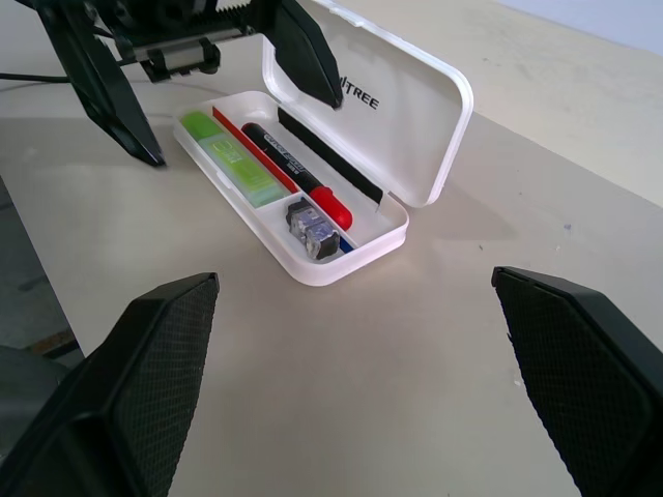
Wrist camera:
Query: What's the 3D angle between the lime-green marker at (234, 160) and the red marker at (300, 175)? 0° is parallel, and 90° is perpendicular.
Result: 1°
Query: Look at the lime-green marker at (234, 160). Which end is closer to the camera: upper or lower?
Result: lower
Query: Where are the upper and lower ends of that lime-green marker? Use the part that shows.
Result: (188, 112) and (276, 206)
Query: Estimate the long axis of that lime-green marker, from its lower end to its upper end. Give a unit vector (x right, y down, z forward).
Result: (-0.61, -0.63, 0.47)
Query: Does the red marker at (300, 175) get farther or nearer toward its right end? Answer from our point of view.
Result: nearer
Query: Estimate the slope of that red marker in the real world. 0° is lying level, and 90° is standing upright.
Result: 3°
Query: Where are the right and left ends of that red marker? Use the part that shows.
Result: (352, 224) and (245, 123)
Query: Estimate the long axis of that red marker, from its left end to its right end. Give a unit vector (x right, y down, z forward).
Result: (0.62, 0.64, -0.46)
